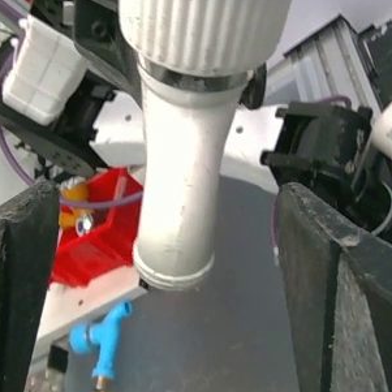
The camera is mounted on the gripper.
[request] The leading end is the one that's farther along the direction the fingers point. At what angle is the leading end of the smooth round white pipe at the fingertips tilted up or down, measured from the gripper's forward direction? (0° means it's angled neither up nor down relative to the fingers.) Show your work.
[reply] Ends: upper <190, 75>; lower <170, 290>
Axis, lower to upper (right, down, forward): (0.10, -0.95, -0.28)
Fingers: (-0.01, -0.84, 0.55)
Result: Up by 50 degrees
